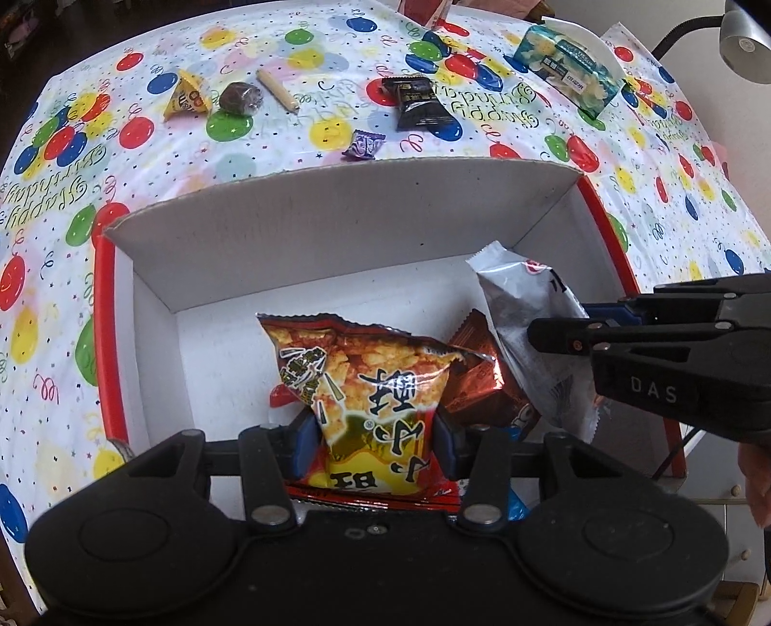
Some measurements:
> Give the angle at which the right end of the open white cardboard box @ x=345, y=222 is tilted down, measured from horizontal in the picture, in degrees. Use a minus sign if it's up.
-10
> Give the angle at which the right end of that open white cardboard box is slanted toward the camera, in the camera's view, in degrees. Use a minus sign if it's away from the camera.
-16
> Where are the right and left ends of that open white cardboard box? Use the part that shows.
x=583, y=197 and x=114, y=281
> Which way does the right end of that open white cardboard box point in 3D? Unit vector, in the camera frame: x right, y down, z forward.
x=0.95, y=-0.22, z=0.23
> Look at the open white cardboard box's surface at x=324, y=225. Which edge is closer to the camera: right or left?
Left
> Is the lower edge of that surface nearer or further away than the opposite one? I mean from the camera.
Further away
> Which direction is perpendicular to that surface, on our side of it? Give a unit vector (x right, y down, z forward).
x=0.29, y=0.90, z=-0.33
